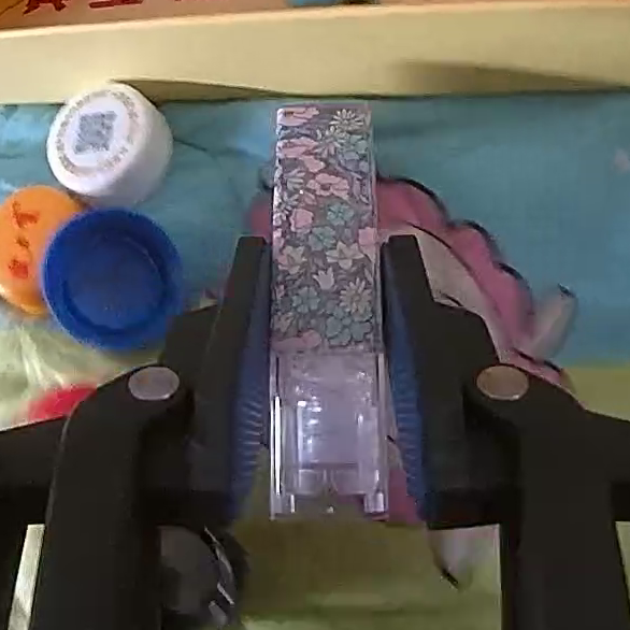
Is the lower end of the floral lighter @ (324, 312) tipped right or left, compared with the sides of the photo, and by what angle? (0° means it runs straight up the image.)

2° right

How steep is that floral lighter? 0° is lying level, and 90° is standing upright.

3°

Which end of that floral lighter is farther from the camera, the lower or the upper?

upper

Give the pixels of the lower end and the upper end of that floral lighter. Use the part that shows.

(331, 519) and (318, 102)

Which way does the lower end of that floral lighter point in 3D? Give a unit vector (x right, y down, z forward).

x=0.02, y=0.98, z=-0.22

